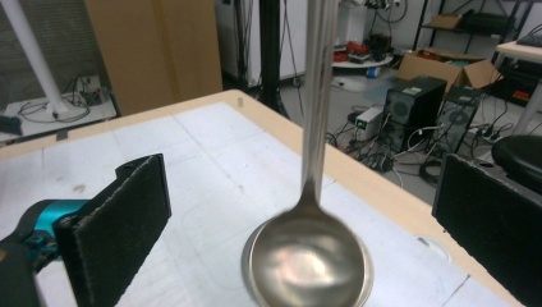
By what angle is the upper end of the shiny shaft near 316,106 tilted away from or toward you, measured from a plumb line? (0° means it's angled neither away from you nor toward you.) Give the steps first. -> Ends: upper 322,0; lower 311,202
Axis, lower to upper (right, down, forward): x=-0.05, y=-0.79, z=-0.61
Up: x=-0.02, y=-0.85, z=-0.53
Result: Toward me by 6 deg
